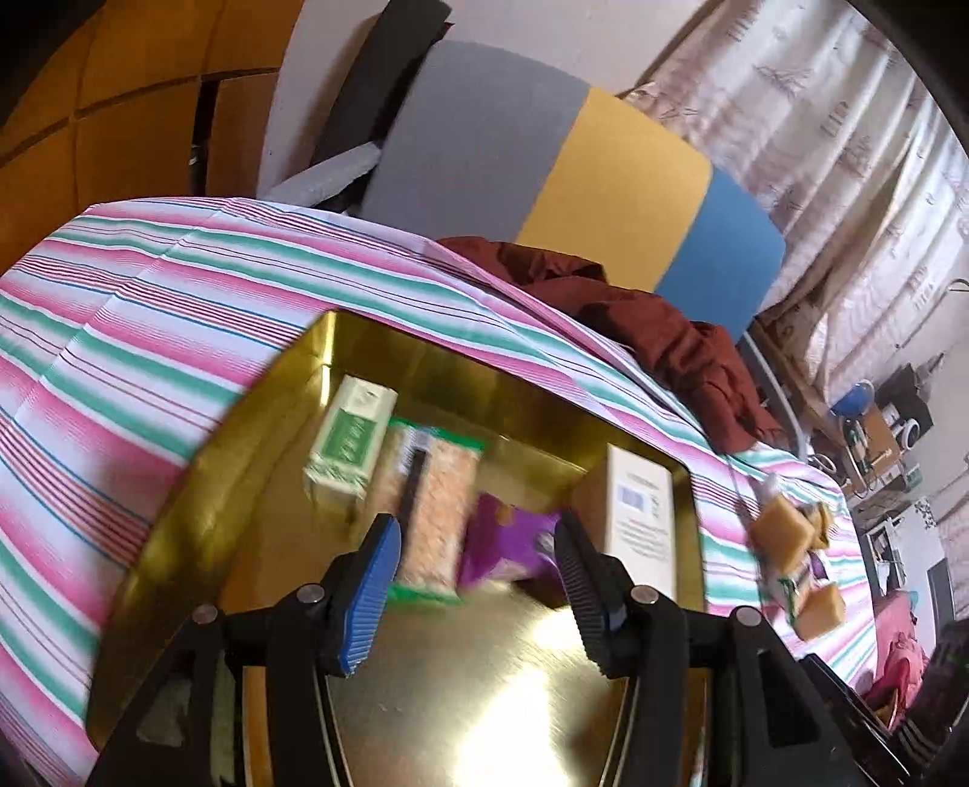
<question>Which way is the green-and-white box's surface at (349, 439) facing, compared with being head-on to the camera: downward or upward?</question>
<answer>Upward</answer>
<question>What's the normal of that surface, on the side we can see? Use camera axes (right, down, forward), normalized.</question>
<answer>x=0.36, y=-0.63, z=-0.69</answer>
